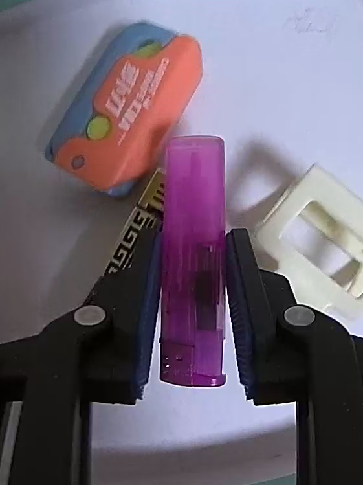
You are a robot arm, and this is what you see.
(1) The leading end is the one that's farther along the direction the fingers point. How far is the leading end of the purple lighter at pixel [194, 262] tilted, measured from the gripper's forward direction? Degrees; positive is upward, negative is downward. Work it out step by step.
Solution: Ends: upper [194, 136]; lower [193, 387]
Axis, lower to upper (right, down, forward): [0.01, -1.00, 0.02]
Fingers: [0.01, -0.50, 0.87]
Result: 59
